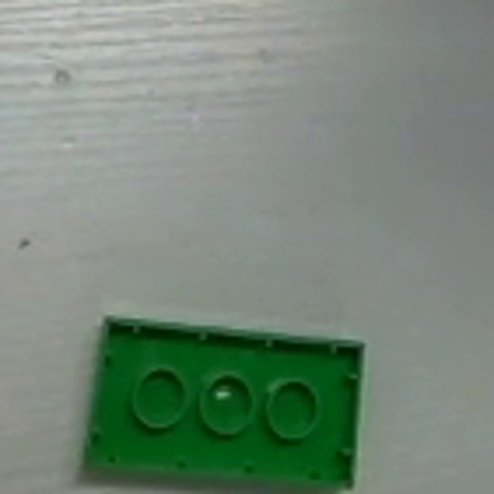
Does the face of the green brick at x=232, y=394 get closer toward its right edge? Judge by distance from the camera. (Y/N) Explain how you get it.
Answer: Normal (right, down, forward): x=0.18, y=-0.14, z=-0.97
Result: N
